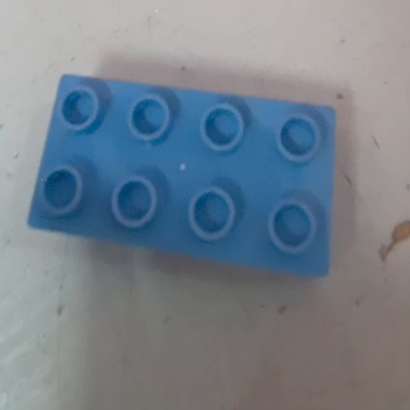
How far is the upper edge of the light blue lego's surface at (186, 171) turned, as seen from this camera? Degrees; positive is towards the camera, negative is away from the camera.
-7
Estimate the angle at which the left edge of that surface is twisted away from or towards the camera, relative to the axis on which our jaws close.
away from the camera by 6°
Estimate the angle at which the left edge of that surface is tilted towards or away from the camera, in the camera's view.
away from the camera by 8°
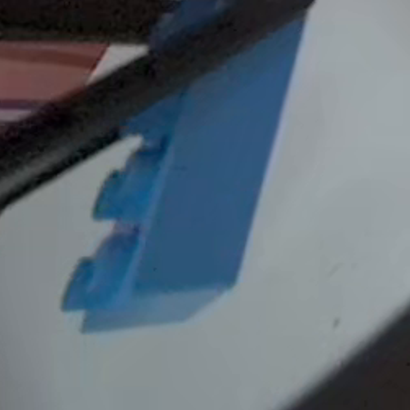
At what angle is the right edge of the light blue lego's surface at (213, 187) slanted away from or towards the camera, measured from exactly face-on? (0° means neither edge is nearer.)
away from the camera by 24°
